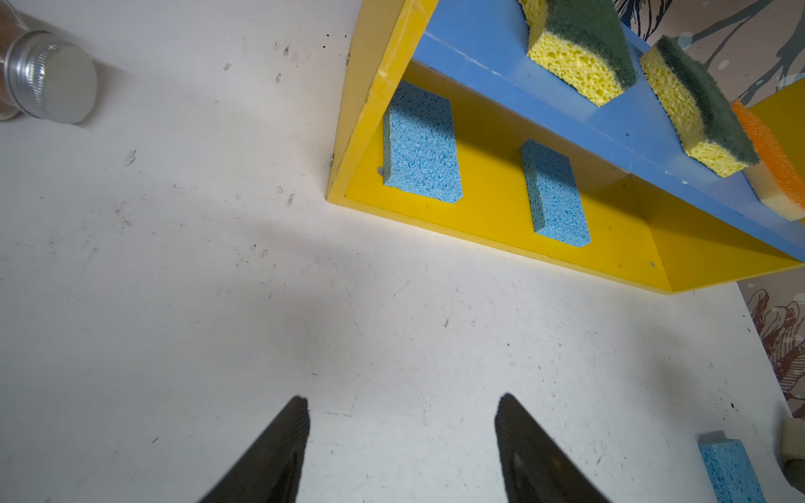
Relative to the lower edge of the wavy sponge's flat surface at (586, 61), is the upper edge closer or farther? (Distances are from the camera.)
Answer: Closer.
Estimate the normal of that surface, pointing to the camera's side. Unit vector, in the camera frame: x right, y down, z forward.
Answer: (-0.12, 0.88, -0.46)
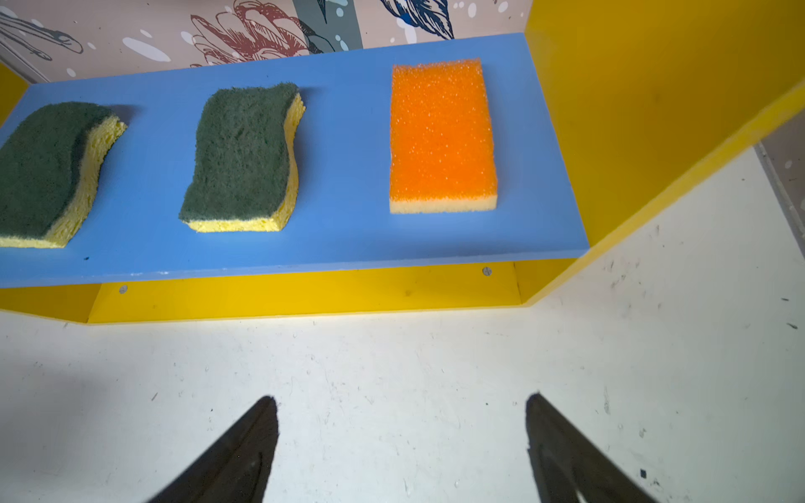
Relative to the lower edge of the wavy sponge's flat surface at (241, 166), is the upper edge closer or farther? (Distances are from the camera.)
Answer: Farther.
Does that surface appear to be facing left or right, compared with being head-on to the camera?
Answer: Left.
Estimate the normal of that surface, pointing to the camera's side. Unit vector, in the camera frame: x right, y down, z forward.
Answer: (-0.09, -0.35, -0.93)
